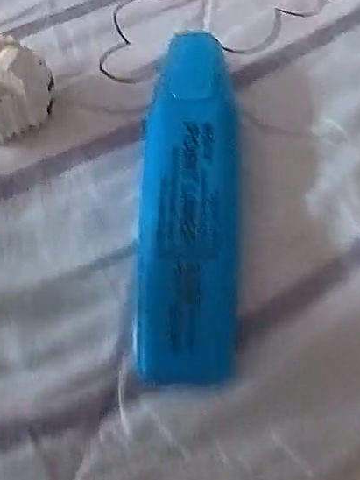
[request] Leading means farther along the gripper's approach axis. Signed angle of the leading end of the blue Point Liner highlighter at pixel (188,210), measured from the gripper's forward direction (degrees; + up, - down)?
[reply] 31
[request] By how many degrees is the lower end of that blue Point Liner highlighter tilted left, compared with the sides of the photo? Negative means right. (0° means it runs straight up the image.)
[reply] 3
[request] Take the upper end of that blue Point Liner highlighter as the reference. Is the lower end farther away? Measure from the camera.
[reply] no
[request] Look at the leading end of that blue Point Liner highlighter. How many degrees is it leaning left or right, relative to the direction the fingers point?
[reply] 3 degrees right
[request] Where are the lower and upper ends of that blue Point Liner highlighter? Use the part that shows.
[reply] (180,386) and (195,31)
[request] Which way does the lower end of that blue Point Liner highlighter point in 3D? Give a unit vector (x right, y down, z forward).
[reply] (-0.05, 0.93, -0.36)
